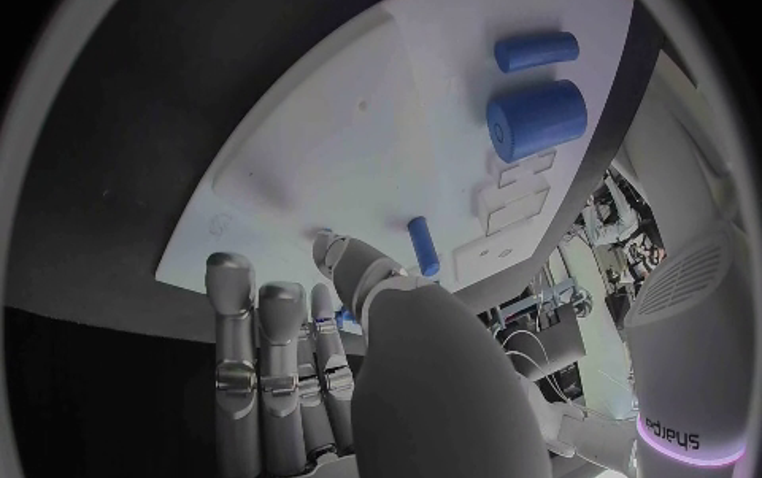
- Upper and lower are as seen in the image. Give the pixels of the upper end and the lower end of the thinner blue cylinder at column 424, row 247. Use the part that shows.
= column 414, row 220 and column 434, row 275
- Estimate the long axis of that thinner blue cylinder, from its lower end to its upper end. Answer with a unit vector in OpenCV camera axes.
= x=-0.31, y=-0.79, z=0.53
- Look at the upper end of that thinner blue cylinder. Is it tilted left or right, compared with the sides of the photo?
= Left.
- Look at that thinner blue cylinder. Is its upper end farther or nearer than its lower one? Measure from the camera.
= Farther.
